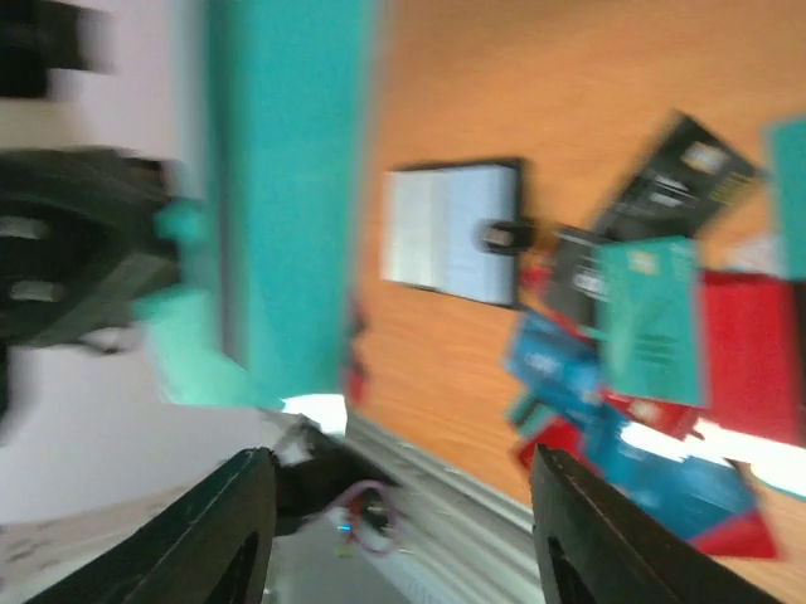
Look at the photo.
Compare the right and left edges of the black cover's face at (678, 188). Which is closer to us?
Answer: the right edge
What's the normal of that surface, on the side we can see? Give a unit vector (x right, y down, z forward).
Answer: (-0.83, 0.12, -0.55)
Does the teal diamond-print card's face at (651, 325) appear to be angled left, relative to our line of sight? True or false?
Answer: true
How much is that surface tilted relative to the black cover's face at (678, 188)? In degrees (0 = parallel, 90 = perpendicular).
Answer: 1°
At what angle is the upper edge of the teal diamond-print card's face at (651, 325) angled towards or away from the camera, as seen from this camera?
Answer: 9° towards the camera
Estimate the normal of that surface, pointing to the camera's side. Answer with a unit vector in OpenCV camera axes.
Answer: (-0.83, 0.10, -0.55)
